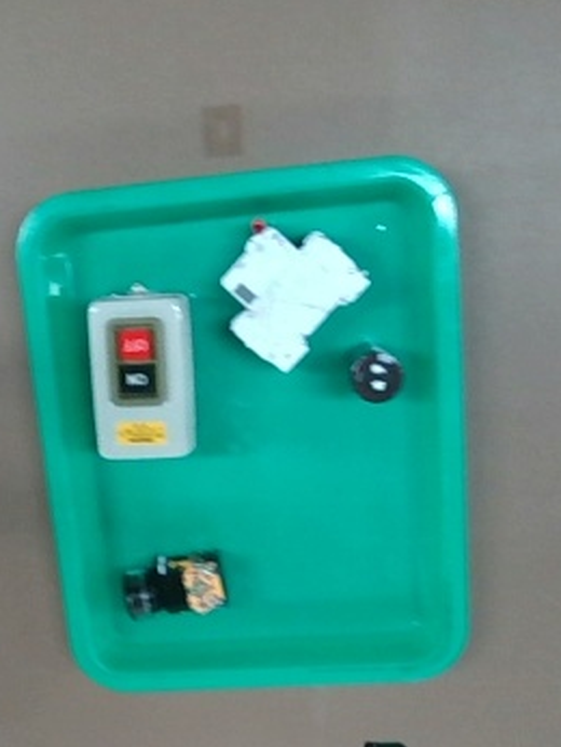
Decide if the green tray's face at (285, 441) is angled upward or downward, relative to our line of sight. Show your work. Normal (right, down, forward): [0.00, 0.15, -0.99]
Result: down
